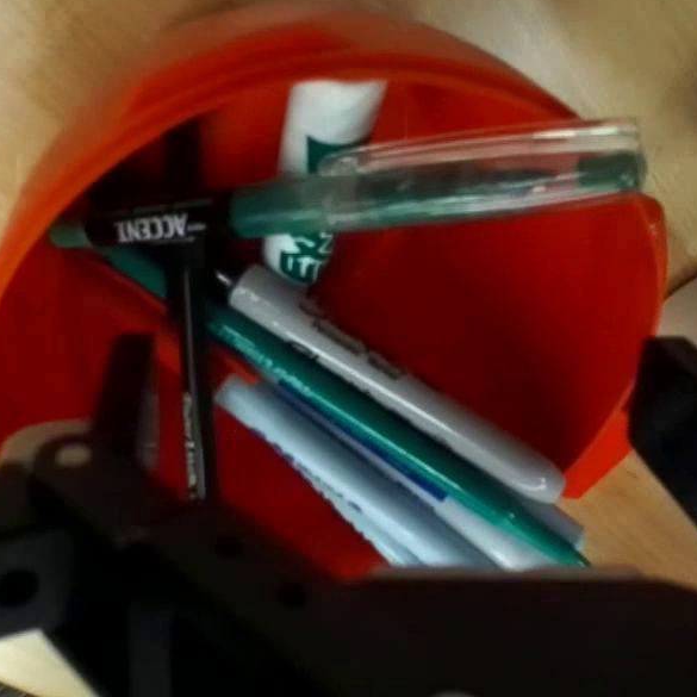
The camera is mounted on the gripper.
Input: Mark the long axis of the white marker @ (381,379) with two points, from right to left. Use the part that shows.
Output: (557,498) and (221,270)
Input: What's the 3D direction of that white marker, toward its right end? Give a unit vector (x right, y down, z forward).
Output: [0.83, 0.56, -0.05]
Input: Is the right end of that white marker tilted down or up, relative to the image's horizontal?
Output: Down.
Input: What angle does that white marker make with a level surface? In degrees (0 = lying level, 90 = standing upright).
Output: 36°.
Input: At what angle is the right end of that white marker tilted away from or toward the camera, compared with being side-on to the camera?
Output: 0°.
